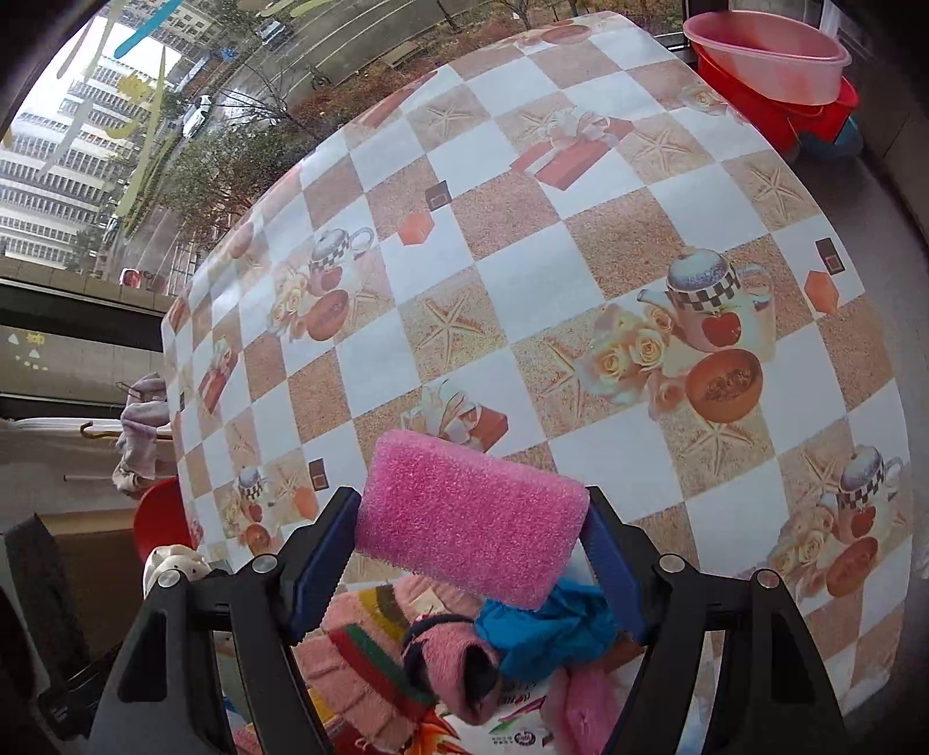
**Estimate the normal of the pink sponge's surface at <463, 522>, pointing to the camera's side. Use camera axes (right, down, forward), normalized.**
[-0.11, -0.15, -0.98]

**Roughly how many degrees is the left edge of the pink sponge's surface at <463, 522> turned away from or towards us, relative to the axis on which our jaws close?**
6° away

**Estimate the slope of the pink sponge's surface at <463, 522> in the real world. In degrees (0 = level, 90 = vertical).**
16°

